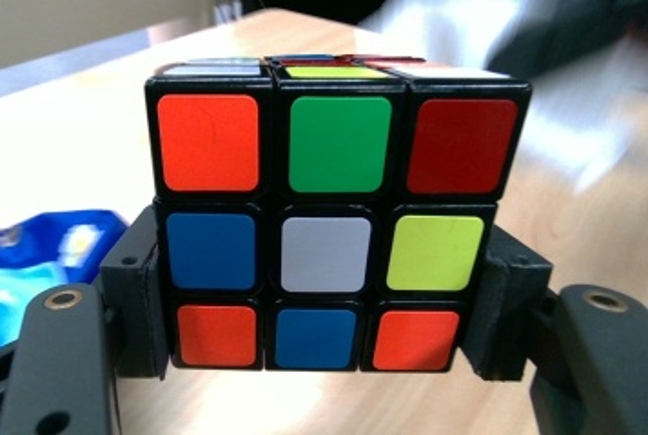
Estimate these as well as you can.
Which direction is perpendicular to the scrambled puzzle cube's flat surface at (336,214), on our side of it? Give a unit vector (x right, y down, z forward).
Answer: (0.11, 0.40, -0.91)
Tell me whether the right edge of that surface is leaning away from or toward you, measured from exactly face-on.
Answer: away
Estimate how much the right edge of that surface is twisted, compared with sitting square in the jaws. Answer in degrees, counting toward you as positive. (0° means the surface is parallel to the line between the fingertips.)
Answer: 2
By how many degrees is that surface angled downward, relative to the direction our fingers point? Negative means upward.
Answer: 6
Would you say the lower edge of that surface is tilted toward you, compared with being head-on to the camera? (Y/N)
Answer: N
